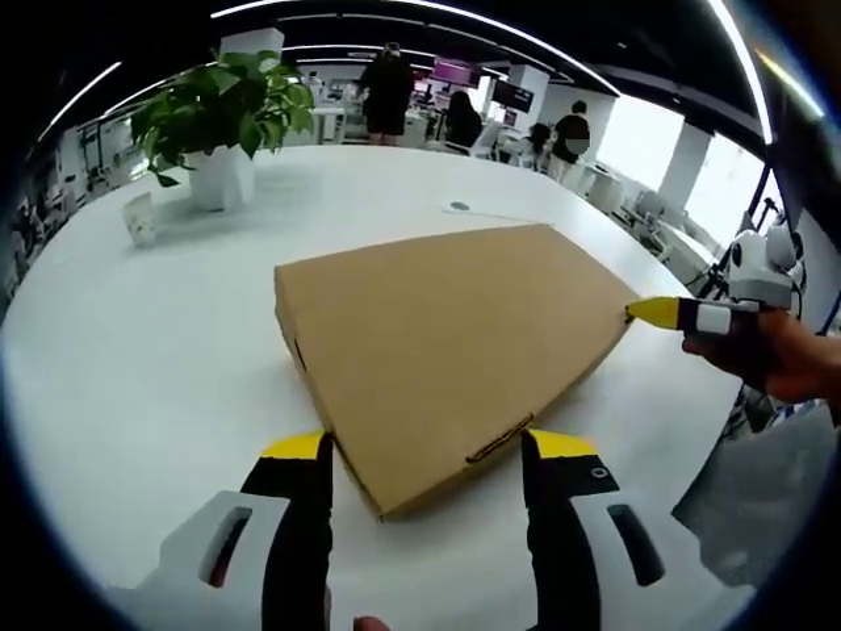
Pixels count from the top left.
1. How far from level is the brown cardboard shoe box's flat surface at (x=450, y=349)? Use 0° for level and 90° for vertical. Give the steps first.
Normal (right, down, forward): [0.16, -0.67, -0.72]
Up: [0.16, -0.70, -0.69]
Result: 2°
